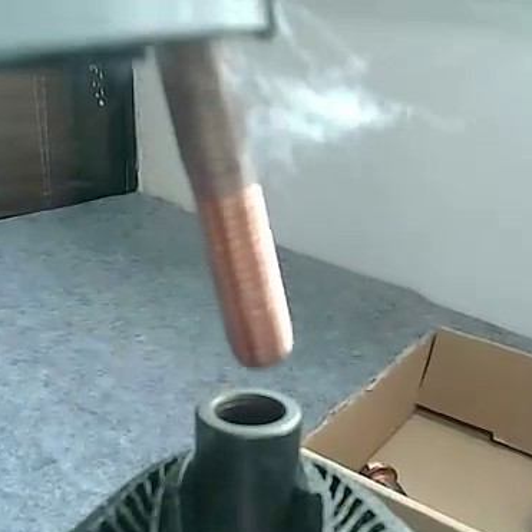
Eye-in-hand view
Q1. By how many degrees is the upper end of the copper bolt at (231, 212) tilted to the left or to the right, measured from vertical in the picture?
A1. 15 deg left

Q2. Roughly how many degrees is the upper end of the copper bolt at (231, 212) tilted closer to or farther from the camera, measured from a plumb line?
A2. 2 deg farther

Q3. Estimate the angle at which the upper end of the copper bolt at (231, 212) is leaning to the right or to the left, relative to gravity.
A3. 15 deg left

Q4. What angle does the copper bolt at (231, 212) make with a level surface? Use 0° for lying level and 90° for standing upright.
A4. 75 deg

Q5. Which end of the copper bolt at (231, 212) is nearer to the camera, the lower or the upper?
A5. upper

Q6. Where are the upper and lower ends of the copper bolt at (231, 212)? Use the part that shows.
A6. (185, 40) and (271, 364)

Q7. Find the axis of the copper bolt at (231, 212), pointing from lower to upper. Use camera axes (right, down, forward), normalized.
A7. x=-0.23, y=-0.92, z=-0.33

